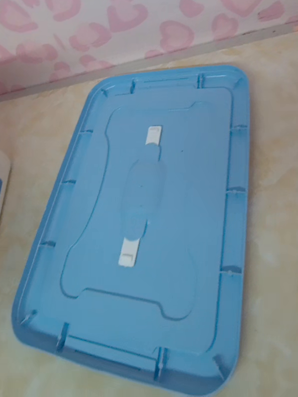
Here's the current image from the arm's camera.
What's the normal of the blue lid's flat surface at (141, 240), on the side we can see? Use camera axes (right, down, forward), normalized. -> [-0.36, -0.39, -0.85]
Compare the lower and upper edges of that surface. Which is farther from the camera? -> upper
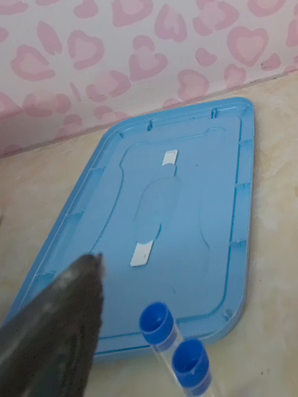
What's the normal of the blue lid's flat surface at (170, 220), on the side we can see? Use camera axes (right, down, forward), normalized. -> [-0.38, -0.67, -0.64]
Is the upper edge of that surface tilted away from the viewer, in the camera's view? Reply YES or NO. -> YES
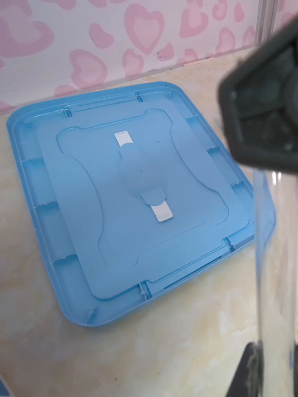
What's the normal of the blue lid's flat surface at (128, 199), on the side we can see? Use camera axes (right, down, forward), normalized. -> [-0.18, -0.59, -0.79]
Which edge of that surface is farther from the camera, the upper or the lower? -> upper
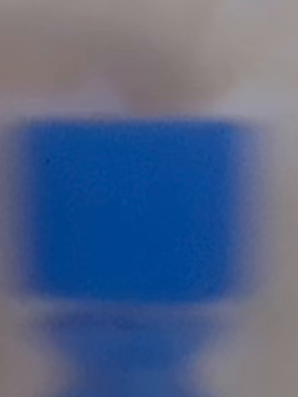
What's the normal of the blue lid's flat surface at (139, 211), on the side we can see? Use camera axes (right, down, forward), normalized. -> [0.04, 0.00, -1.00]
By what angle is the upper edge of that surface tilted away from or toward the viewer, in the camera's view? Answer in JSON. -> {"direction": "toward", "degrees": 1}
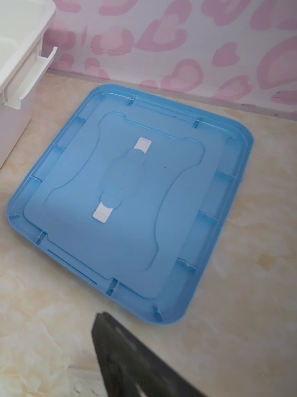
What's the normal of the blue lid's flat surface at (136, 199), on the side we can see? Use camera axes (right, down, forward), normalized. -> [0.37, -0.48, -0.79]
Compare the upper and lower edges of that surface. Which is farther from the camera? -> upper
